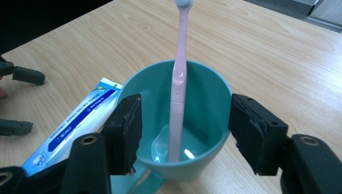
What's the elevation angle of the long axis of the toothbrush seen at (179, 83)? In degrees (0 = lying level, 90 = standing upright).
48 degrees
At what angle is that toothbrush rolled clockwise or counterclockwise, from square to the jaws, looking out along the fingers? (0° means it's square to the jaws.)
3 degrees clockwise
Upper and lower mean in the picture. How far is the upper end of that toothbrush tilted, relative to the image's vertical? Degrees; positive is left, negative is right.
-4
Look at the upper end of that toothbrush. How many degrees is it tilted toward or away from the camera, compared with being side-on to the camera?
12 degrees toward
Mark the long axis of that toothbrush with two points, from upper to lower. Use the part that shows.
(185, 0) and (173, 162)
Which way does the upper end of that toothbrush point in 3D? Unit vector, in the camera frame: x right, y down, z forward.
x=0.06, y=-0.97, z=-0.24
